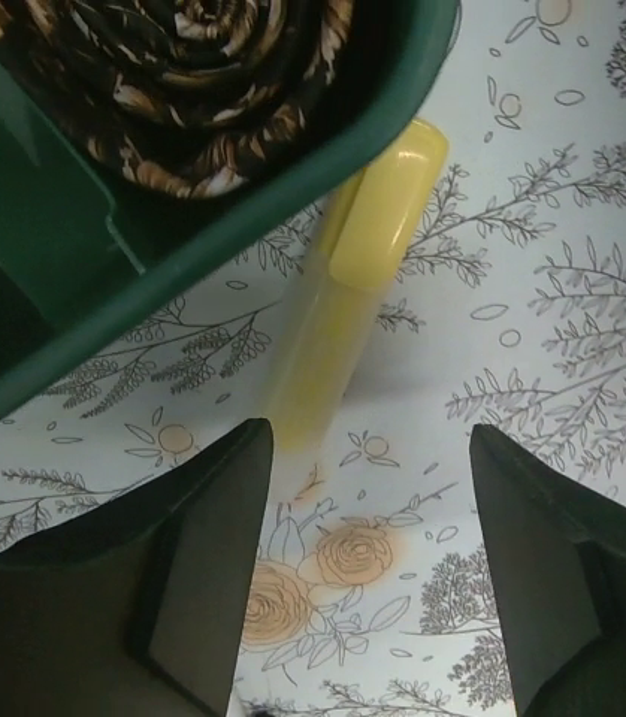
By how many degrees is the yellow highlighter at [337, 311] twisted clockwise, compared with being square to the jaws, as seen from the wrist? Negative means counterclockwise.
23

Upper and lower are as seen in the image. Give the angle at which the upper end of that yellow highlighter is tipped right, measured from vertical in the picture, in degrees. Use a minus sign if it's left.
21

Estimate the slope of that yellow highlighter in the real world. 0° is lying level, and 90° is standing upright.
5 deg

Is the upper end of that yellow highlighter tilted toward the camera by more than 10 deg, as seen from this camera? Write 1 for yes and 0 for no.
1

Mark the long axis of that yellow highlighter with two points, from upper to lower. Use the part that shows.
[413, 117] and [264, 499]

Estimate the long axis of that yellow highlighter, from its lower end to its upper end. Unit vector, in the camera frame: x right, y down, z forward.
x=0.32, y=-0.85, z=-0.42

